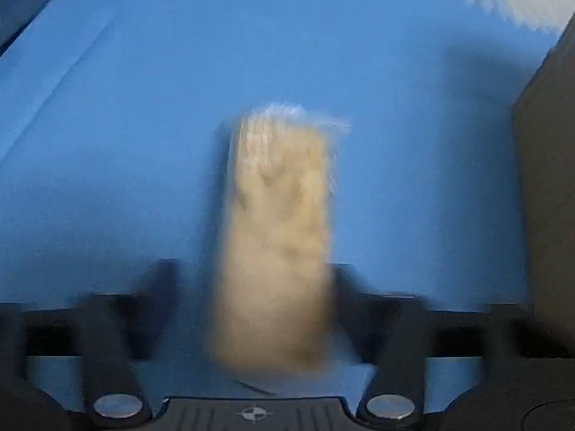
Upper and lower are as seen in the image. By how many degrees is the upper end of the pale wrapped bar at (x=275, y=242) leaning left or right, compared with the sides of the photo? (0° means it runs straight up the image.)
2 deg right.

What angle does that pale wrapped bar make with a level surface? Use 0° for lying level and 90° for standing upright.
2 deg.

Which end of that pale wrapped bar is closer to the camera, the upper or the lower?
Lower.

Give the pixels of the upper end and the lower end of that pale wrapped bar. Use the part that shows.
(x=279, y=107) and (x=270, y=376)

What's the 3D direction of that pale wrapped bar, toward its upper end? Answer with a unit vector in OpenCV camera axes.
x=0.01, y=-0.87, z=0.49

